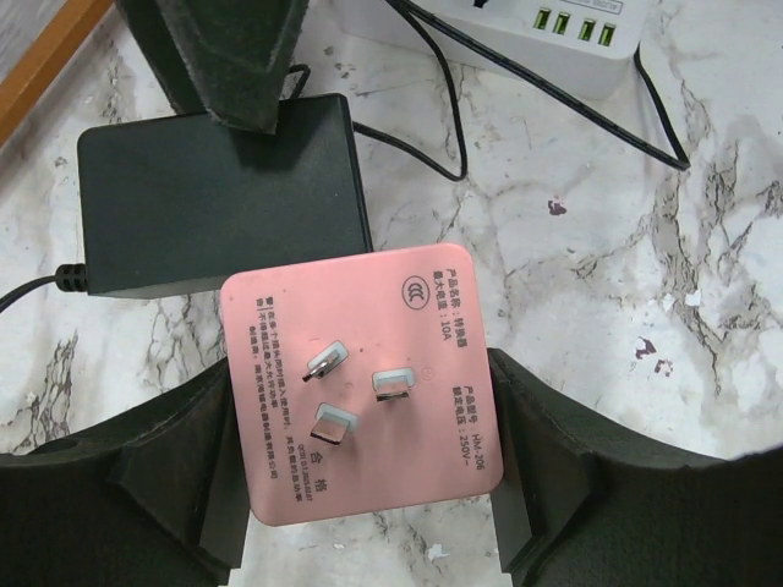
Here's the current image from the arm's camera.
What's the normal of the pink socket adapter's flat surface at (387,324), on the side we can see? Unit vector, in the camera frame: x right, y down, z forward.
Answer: [-0.02, -0.08, -1.00]
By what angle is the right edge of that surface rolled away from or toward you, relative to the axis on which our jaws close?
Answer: 0 deg
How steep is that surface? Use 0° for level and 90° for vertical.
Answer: 10 deg
